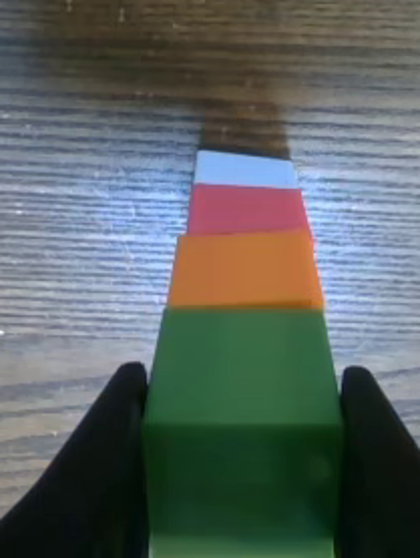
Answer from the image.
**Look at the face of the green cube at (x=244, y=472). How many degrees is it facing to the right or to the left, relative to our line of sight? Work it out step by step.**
Normal (right, down, forward): [-0.05, 0.33, -0.94]
Result: 0 degrees.

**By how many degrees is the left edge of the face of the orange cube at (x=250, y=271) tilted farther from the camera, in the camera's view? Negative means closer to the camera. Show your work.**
Normal (right, down, forward): [-0.01, -0.84, -0.54]
Result: -2

